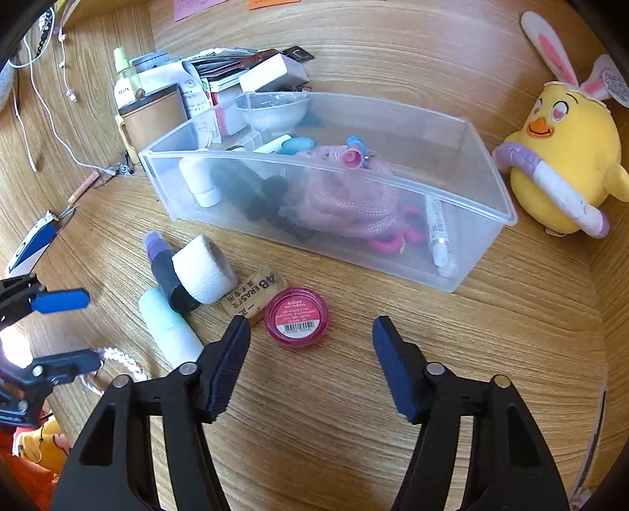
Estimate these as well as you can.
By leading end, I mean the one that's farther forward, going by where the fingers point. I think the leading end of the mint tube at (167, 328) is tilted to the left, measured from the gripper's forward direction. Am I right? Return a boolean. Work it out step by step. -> Ends: upper (145, 291); lower (191, 364)
Axis, lower to upper (right, down, forward): (-0.75, -0.49, 0.44)
Fingers: (-0.02, -0.23, 0.97)
Result: True
